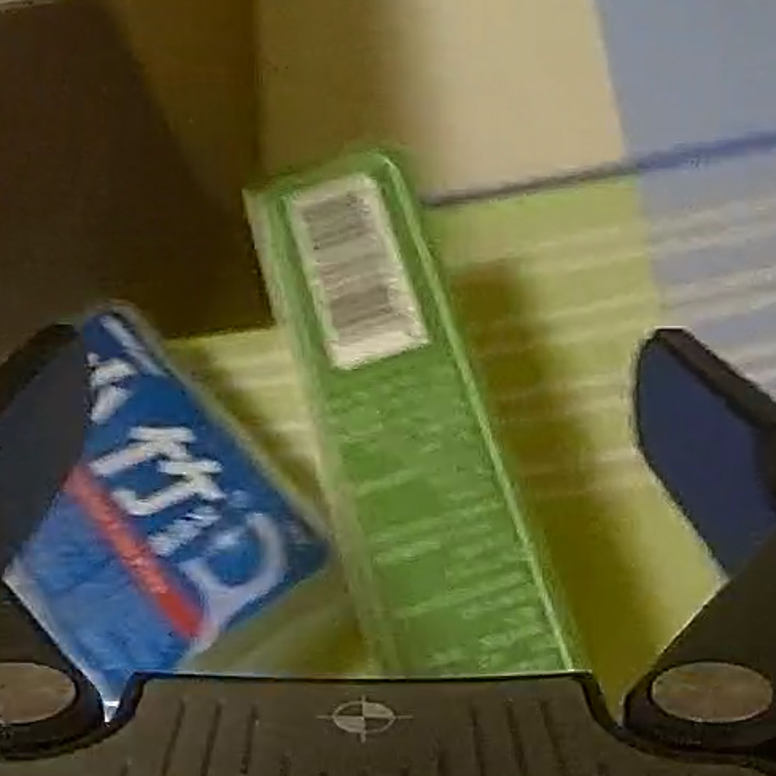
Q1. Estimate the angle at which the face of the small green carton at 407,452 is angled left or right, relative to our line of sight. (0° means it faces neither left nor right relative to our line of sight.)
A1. 9° left

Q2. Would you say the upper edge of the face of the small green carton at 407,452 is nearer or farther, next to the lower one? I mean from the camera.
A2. farther

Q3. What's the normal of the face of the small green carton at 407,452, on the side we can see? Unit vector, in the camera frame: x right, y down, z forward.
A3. x=-0.16, y=-0.39, z=-0.91

